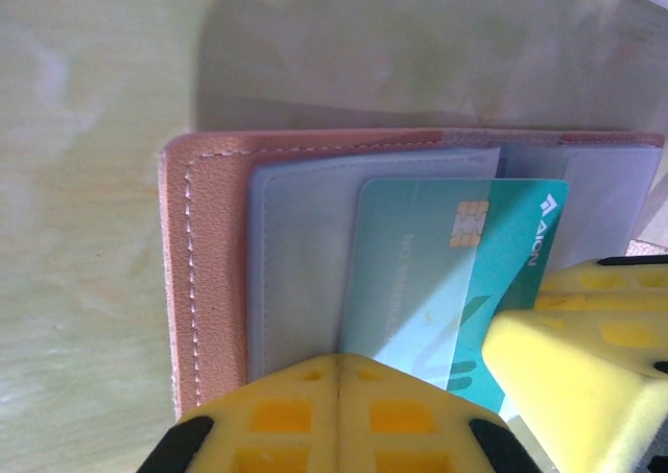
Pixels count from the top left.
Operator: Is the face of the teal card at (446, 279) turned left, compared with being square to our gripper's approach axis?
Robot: no
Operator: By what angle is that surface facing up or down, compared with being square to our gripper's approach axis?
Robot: 6° up
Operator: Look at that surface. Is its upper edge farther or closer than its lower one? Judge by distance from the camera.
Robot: closer
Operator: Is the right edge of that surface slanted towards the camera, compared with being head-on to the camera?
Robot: no
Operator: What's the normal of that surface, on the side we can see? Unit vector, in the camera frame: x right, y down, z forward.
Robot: [0.35, 0.40, -0.85]
